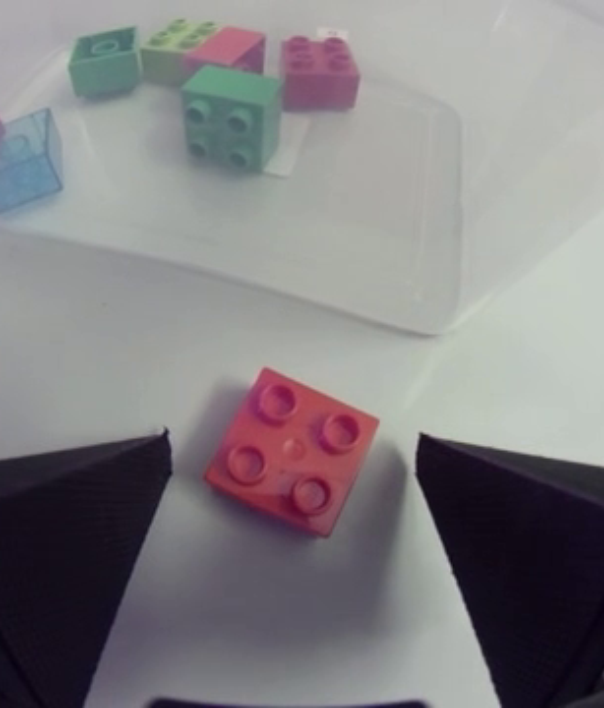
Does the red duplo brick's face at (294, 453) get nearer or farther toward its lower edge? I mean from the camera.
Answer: nearer
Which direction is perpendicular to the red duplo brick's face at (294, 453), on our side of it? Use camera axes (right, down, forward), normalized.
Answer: [0.08, -0.39, -0.92]
